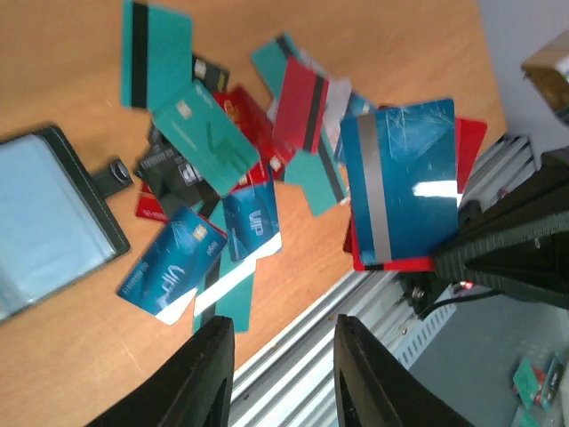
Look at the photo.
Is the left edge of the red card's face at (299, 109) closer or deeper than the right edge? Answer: closer
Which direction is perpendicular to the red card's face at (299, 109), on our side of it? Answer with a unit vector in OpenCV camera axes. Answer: [0.55, 0.00, -0.84]
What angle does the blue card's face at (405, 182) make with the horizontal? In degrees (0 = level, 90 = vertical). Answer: 47°
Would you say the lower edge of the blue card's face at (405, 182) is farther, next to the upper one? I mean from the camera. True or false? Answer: true
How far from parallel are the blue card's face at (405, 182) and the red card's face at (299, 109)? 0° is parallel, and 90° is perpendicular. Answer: 47°
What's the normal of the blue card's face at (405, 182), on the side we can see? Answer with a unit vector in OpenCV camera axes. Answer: [-0.14, 0.40, -0.90]
